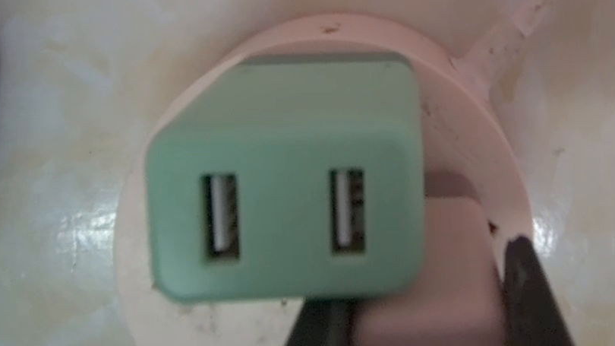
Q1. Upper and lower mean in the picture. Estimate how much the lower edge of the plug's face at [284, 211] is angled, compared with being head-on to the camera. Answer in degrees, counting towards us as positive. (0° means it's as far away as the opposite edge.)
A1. -24

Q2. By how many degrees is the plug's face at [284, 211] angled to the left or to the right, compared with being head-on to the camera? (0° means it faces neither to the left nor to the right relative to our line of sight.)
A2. 13 degrees to the left

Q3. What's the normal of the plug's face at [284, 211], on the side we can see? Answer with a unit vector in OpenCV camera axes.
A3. [-0.16, 0.35, -0.92]

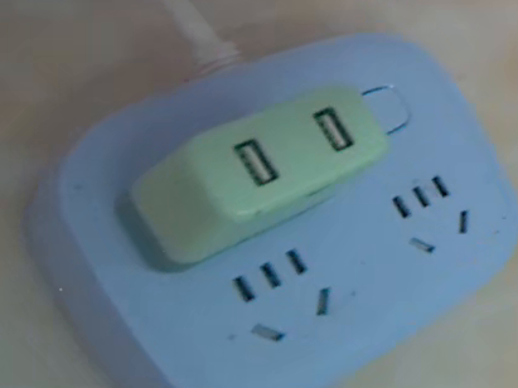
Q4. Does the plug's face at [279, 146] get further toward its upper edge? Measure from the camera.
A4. Yes

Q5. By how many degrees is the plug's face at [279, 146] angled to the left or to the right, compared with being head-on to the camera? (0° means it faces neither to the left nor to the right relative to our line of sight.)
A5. 17 degrees to the right

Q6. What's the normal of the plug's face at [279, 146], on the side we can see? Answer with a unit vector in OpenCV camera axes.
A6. [0.27, -0.28, -0.92]

